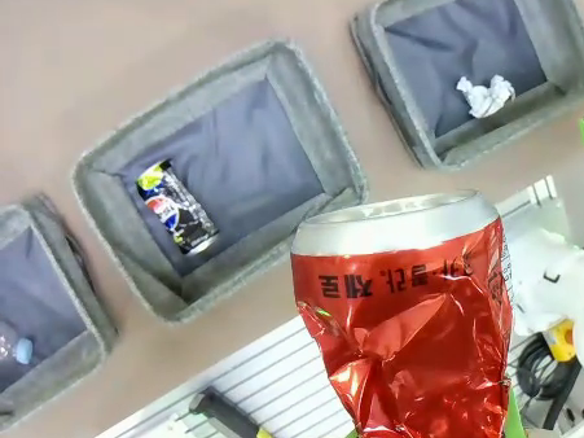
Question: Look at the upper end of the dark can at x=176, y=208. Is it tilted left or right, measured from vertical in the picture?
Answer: Left.

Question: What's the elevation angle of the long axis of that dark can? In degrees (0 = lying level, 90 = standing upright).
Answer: 3 degrees.

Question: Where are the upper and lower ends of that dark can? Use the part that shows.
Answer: x=147, y=169 and x=207, y=247

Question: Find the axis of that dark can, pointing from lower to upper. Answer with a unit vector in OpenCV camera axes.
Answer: (-0.58, -0.78, -0.24)

